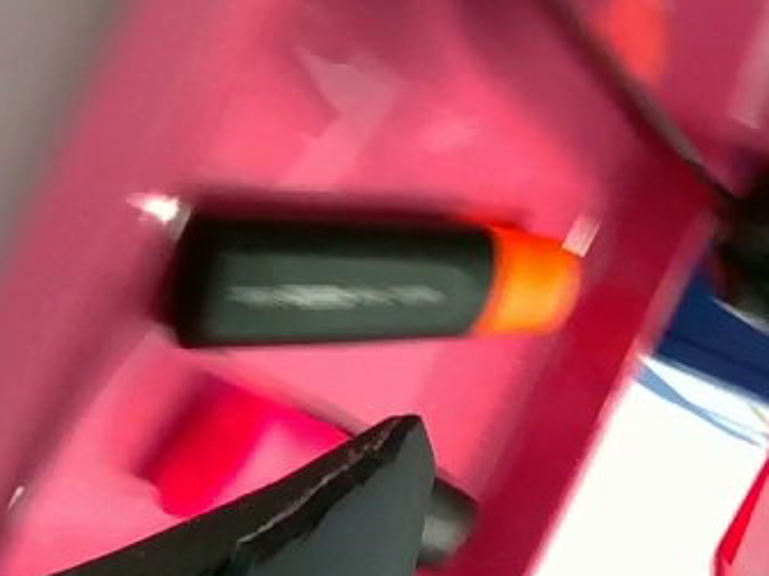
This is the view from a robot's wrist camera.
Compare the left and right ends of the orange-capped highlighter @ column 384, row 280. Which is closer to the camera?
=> The left end.
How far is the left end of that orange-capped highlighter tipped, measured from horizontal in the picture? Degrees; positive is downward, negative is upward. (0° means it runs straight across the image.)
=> -2
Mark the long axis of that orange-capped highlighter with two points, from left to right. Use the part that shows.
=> column 164, row 272 and column 579, row 288
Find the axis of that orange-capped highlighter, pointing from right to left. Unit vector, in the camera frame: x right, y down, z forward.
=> (-0.71, -0.02, -0.70)
